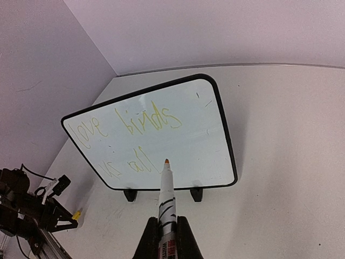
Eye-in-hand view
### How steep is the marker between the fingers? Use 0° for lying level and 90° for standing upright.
24 degrees

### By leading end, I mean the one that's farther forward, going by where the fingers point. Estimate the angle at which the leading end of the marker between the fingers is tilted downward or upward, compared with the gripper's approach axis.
4 degrees down

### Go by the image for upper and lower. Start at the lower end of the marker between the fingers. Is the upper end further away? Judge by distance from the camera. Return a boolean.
true

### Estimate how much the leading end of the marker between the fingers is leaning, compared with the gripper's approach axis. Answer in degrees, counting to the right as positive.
0

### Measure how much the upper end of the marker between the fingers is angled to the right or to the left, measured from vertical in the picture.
0 degrees

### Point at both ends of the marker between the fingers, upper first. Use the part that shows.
[167, 158] and [167, 258]

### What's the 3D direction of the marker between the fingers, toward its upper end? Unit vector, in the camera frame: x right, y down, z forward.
x=-0.03, y=-0.39, z=0.92

